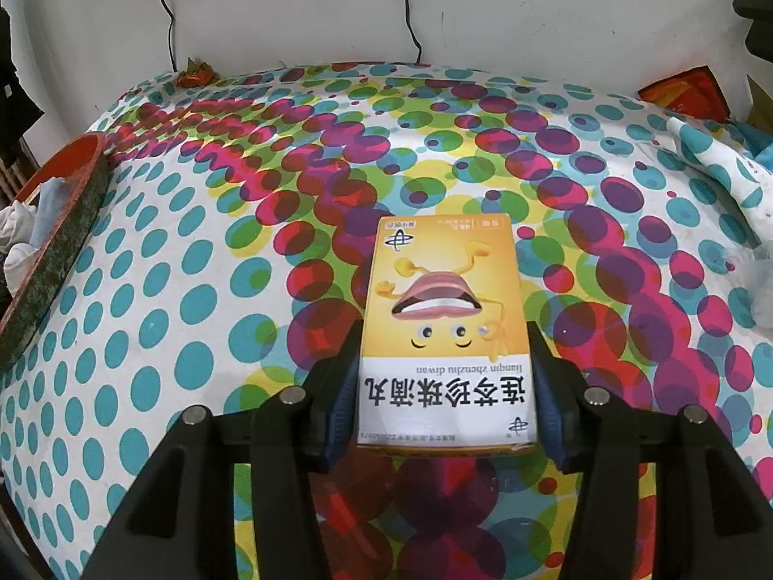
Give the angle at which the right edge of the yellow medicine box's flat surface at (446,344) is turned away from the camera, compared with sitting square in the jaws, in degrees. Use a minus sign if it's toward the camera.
-4
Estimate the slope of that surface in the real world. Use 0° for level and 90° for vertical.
2 degrees
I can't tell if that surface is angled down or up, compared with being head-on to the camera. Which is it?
up
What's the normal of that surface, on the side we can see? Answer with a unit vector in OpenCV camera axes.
[-0.21, -0.51, -0.83]
